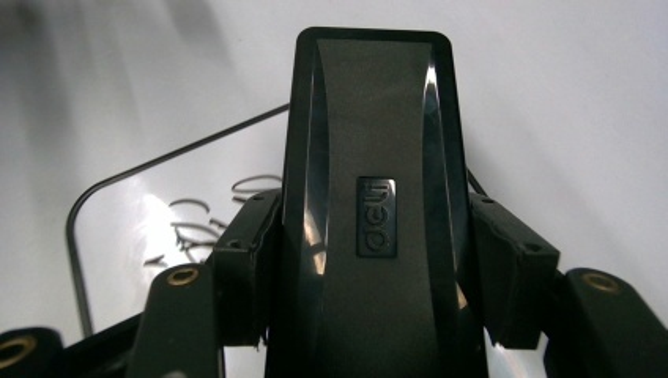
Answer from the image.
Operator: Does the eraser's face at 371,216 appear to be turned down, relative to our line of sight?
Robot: No.
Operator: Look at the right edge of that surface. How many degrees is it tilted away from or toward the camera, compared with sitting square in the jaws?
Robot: 0 deg.
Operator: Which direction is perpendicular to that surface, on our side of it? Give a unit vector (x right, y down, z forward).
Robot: [0.01, -0.25, -0.97]
